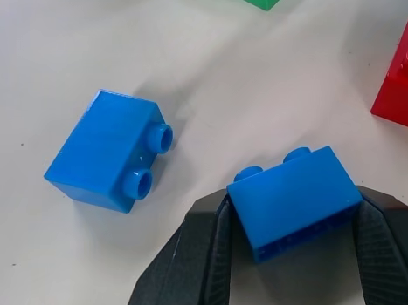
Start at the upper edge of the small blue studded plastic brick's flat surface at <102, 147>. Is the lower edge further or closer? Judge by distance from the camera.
closer
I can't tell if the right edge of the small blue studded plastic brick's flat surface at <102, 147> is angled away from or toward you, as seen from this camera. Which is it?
toward
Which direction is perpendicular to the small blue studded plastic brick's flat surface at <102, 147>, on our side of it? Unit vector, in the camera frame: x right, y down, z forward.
[-0.15, -0.47, -0.87]
